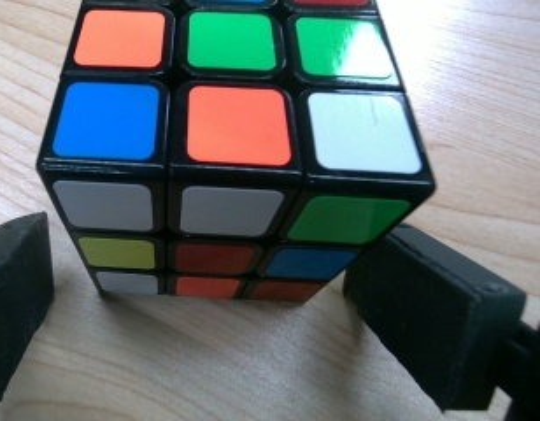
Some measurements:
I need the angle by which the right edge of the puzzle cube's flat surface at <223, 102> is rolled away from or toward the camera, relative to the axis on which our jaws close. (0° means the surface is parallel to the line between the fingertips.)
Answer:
1° toward
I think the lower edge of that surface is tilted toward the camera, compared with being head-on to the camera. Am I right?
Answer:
Yes
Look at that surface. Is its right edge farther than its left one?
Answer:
Yes
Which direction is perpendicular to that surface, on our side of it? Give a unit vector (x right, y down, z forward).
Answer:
x=0.23, y=-0.45, z=-0.86
